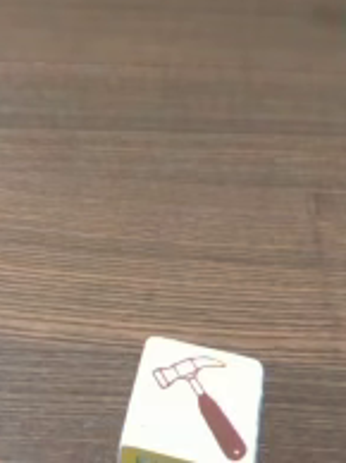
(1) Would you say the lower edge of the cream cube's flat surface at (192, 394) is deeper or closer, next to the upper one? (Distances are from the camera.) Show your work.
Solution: Normal (right, down, forward): x=0.12, y=-0.73, z=-0.67
Result: closer
